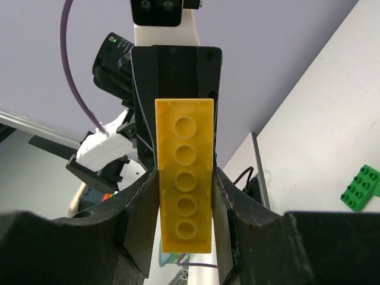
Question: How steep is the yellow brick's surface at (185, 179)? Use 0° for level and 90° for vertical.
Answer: 83°

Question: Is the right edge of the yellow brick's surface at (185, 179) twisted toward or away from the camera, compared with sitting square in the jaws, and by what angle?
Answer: toward the camera by 2°

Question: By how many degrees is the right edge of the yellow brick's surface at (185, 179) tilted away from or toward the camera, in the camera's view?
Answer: toward the camera by 5°

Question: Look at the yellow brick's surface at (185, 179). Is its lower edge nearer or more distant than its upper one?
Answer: more distant

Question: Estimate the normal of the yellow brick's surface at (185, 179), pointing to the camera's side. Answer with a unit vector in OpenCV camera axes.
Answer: [-0.06, 0.27, -0.96]

